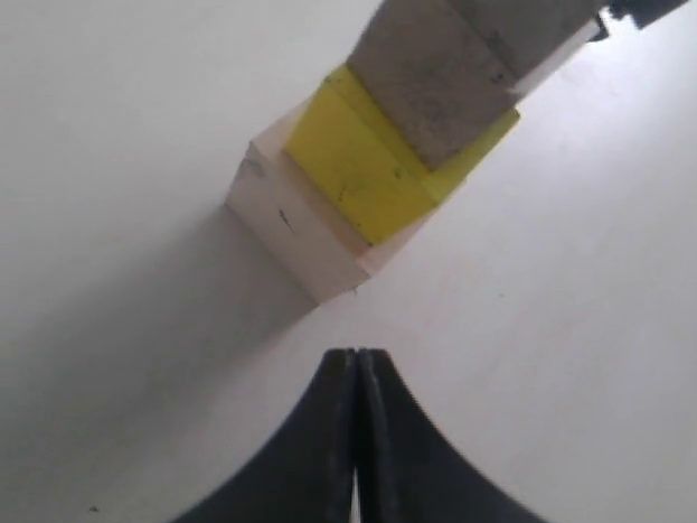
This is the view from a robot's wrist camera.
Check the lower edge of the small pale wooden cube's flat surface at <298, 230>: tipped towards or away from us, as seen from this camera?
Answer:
Away
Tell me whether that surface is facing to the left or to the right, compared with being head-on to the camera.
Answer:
Left
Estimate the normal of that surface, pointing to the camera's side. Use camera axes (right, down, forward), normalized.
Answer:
[-0.67, 0.61, -0.43]
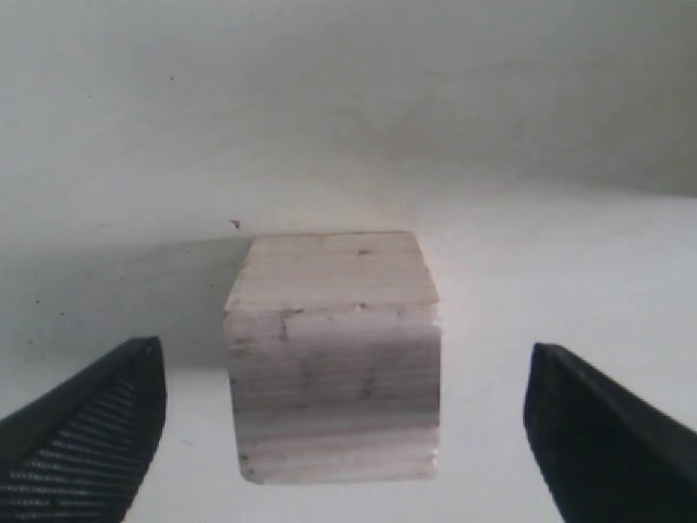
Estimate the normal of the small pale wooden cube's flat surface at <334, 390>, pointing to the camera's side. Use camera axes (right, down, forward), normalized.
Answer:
[0.02, 0.38, -0.92]
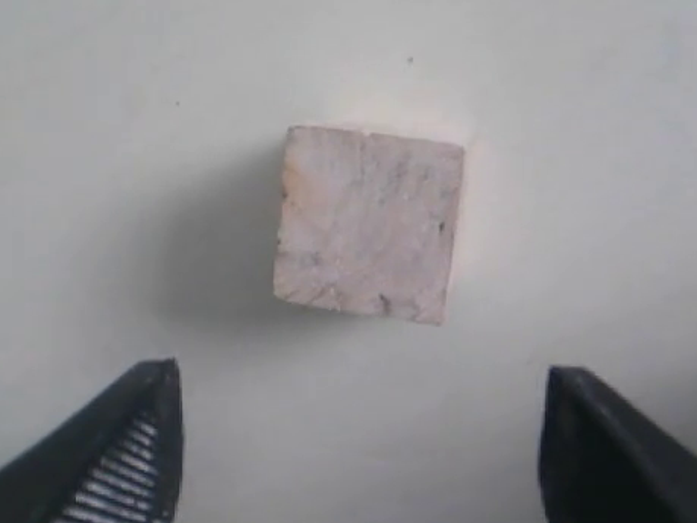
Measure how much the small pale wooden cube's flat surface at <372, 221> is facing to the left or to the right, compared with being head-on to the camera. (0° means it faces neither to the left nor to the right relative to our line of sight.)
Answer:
Left by 8°
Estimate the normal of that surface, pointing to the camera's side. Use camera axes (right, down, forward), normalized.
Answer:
[-0.17, 0.20, -0.96]
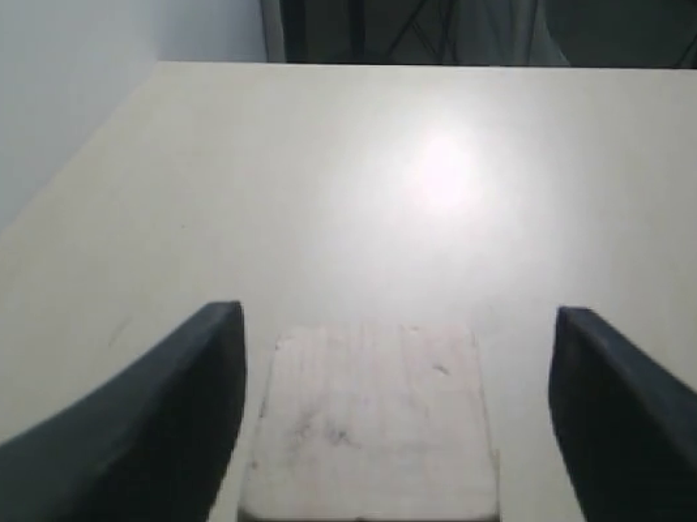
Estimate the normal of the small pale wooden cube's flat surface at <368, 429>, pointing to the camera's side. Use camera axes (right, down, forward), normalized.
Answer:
[-0.05, -0.79, -0.61]
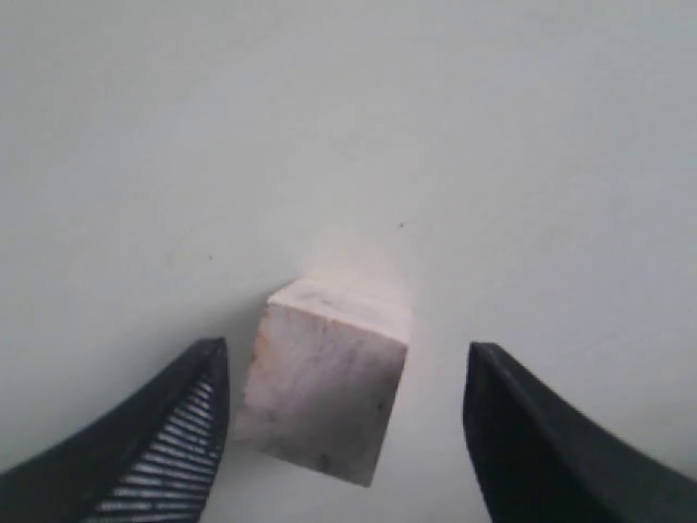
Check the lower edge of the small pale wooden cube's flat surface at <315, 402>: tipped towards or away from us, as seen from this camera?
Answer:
Away
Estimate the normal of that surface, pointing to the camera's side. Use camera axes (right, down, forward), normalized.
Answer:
[-0.11, 0.09, -0.99]
